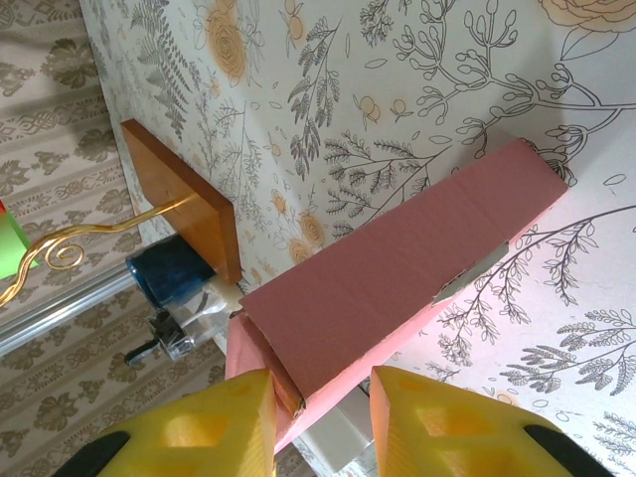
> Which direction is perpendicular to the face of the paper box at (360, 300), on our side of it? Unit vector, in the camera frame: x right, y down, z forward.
(0.23, -0.49, -0.84)
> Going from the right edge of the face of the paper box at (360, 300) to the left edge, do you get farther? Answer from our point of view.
Nope.
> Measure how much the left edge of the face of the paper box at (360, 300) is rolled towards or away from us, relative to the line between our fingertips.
14 degrees towards.
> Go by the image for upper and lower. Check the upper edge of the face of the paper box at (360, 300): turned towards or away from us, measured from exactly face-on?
Away.
